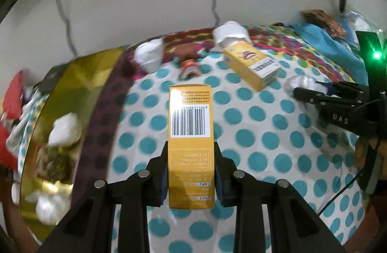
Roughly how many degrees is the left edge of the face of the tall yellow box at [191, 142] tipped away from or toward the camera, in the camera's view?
away from the camera by 3 degrees
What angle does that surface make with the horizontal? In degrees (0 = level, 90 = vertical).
15 degrees
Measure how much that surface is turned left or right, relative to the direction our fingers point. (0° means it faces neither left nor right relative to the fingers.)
left by 4 degrees
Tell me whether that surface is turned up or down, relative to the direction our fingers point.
up
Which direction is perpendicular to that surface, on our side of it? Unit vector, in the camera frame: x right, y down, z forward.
[-0.03, -0.21, -0.98]
